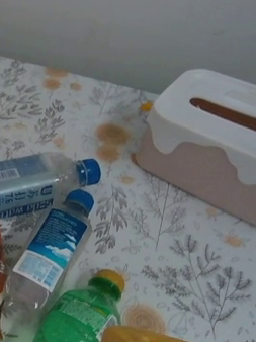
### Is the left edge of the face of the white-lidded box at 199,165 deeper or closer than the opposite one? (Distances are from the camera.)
Deeper.

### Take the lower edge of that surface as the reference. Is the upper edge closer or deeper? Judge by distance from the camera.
Closer.

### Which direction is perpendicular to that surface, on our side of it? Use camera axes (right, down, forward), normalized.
x=-0.46, y=0.56, z=-0.69

